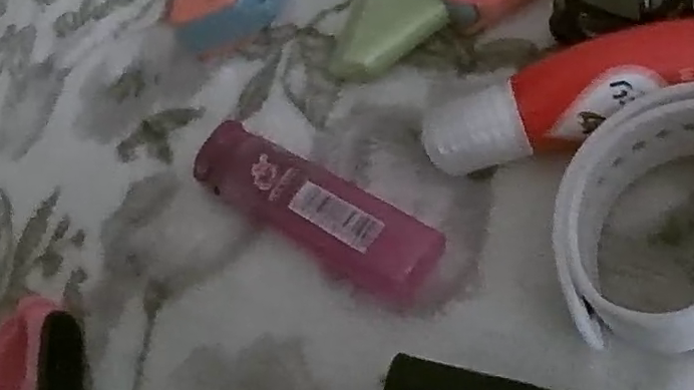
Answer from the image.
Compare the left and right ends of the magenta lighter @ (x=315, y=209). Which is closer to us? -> The right end
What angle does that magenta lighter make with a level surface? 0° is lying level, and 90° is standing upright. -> 1 deg
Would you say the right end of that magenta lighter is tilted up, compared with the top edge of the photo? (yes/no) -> No
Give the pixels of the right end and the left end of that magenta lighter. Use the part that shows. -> (x=427, y=277) and (x=203, y=143)
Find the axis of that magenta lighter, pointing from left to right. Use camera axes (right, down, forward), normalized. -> [0.72, 0.41, -0.57]
